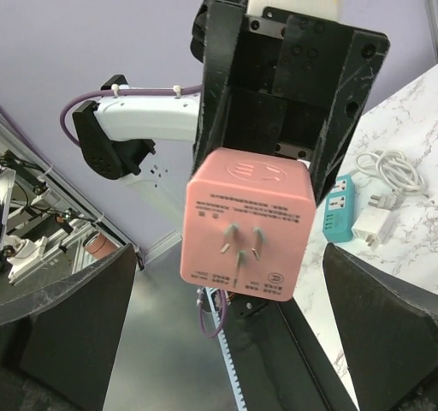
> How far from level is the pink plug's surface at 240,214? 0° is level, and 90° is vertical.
73°
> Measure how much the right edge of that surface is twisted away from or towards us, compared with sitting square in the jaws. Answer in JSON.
{"direction": "towards", "degrees": 8}
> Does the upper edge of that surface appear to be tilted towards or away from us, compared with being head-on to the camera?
Towards
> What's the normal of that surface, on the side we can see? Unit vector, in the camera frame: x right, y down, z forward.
(-0.17, 0.41, -0.90)
